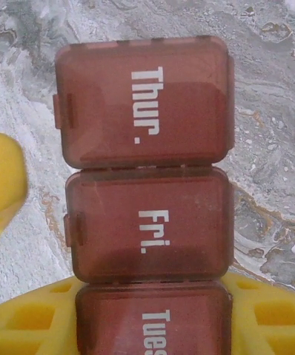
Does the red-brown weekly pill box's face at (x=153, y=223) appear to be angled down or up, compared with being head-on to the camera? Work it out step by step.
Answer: Normal (right, down, forward): [-0.05, 0.16, -0.99]
Result: Down.
